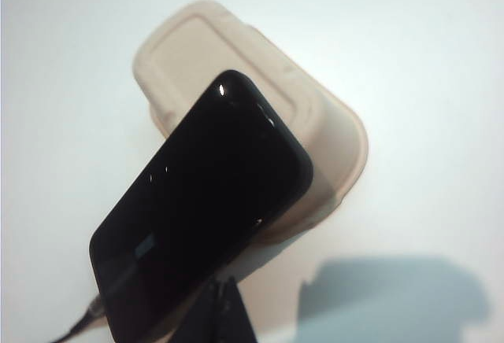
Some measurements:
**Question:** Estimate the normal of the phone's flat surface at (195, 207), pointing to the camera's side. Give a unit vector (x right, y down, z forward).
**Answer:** x=-0.56, y=-0.07, z=-0.83

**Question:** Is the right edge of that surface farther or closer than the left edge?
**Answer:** Closer

